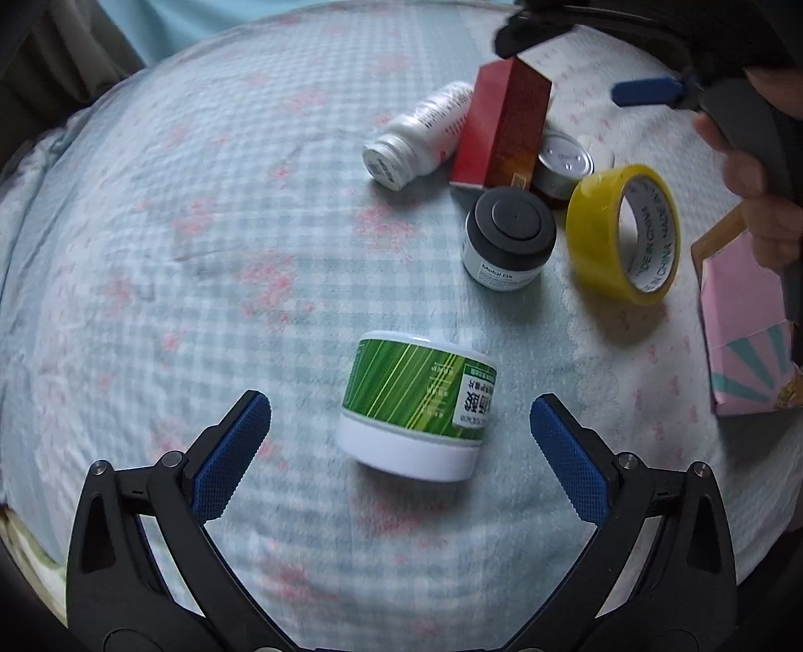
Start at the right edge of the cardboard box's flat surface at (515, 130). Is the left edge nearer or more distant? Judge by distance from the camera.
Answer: nearer
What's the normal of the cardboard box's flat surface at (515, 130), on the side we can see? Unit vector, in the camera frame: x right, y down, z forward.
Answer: (0.33, 0.45, -0.83)
